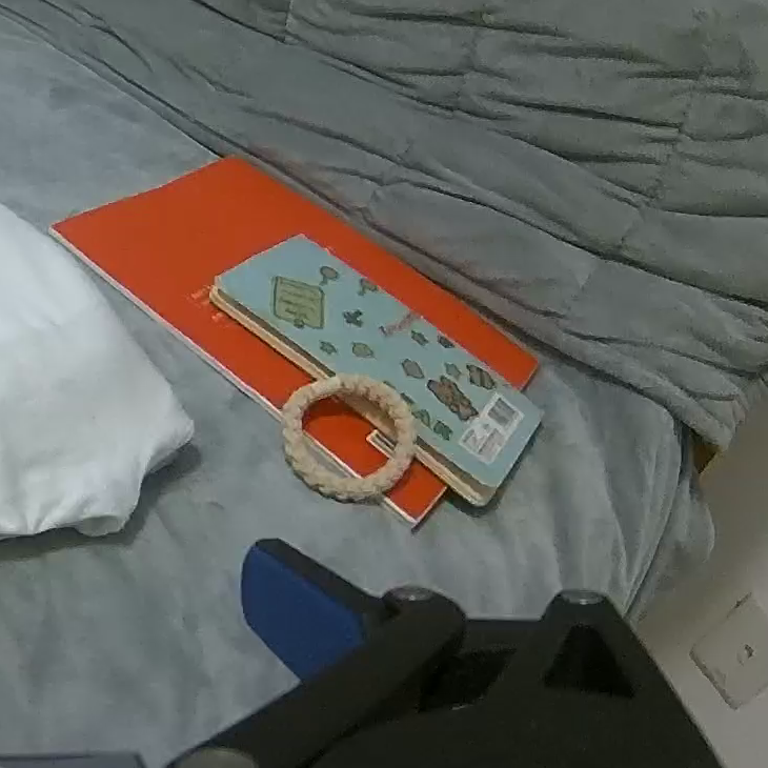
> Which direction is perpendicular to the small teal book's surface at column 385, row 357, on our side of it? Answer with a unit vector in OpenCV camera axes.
x=0.38, y=-0.72, z=-0.58
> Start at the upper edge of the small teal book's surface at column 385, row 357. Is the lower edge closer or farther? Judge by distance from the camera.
Closer
